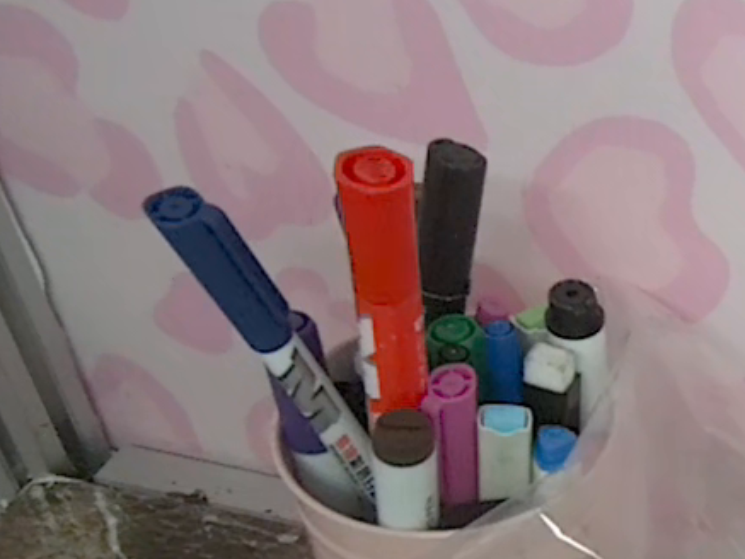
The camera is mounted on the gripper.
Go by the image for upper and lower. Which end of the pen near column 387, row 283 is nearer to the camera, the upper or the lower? upper
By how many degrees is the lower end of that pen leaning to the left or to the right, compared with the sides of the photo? 8 degrees right
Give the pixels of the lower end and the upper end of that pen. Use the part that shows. column 406, row 414 and column 368, row 147
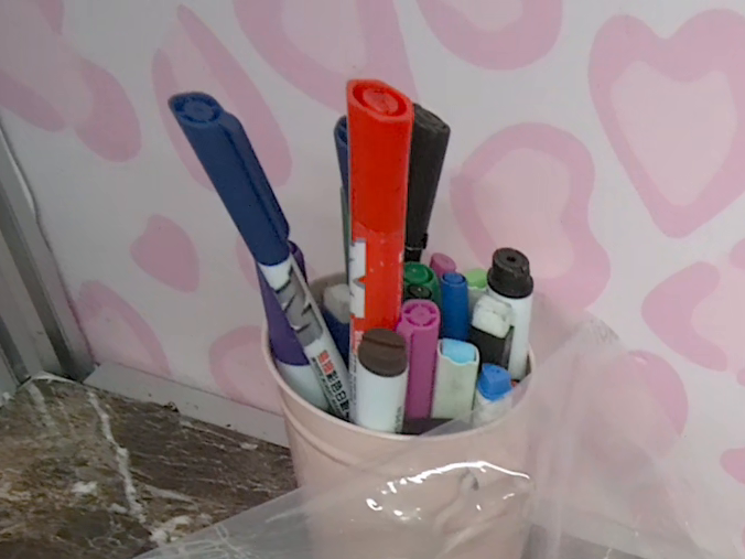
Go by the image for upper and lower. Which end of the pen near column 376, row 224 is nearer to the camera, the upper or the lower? upper
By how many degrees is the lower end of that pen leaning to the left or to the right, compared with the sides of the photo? 1 degree left
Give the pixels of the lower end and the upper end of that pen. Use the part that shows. column 374, row 352 and column 378, row 80
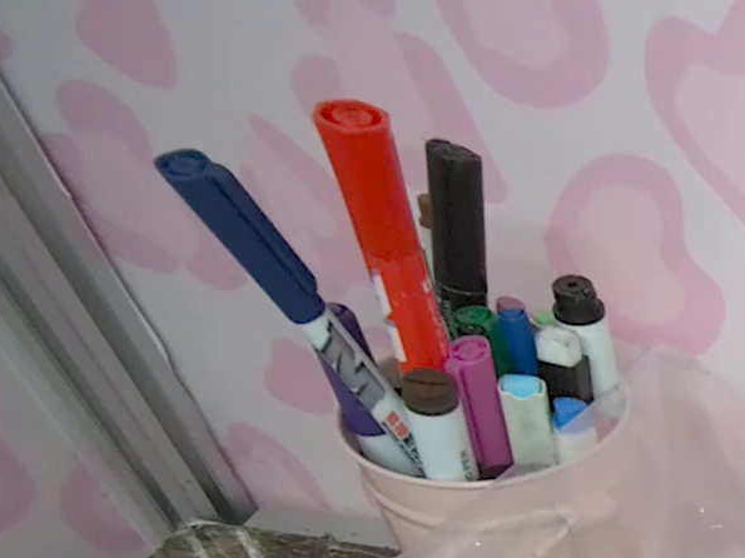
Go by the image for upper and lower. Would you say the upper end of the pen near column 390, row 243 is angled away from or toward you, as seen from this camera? toward
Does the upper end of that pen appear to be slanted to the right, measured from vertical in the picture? no
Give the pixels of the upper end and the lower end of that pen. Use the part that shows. column 345, row 100 and column 430, row 370
